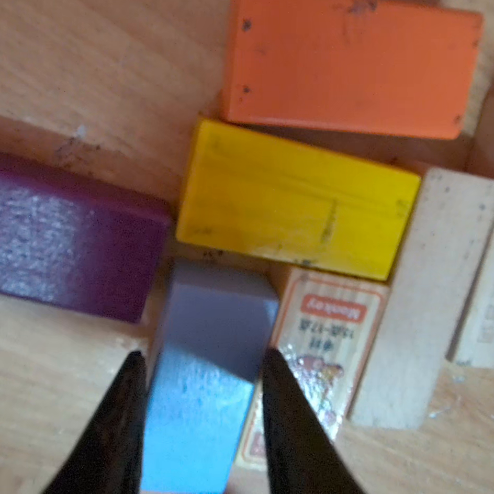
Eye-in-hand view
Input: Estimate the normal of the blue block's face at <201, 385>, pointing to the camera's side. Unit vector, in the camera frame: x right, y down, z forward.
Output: (0.23, 0.35, -0.91)
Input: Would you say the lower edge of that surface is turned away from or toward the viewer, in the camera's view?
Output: away
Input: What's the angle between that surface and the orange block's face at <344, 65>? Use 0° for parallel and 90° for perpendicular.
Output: 4°
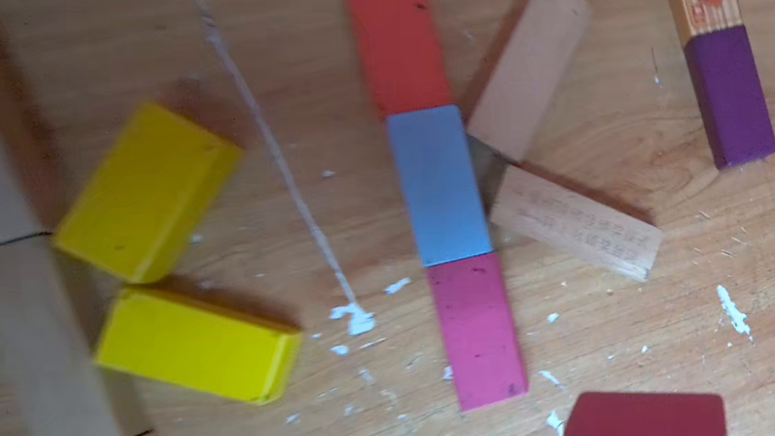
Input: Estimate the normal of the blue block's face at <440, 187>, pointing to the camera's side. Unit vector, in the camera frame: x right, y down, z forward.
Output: (-0.28, -0.11, -0.95)
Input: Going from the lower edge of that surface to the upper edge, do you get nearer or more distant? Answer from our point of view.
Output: more distant
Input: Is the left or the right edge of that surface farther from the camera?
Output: left
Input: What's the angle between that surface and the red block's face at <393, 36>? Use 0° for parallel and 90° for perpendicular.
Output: 4°
